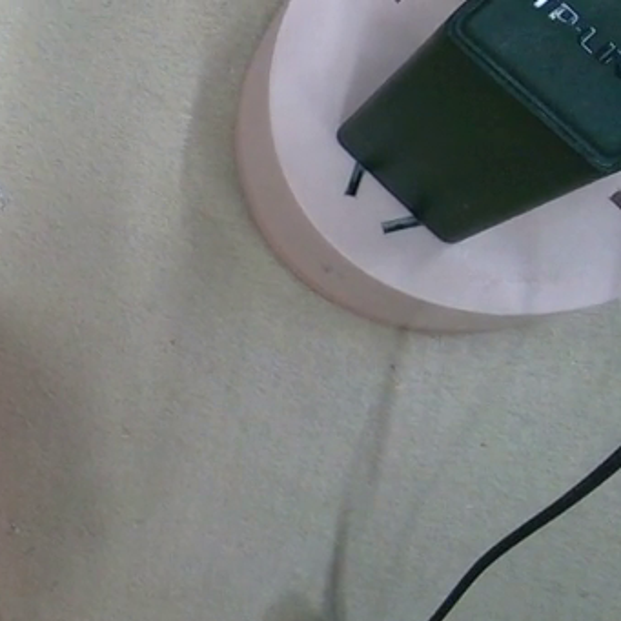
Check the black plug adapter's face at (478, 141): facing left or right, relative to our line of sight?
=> Left.
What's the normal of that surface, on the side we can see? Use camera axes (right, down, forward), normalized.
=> x=-0.70, y=0.66, z=-0.29
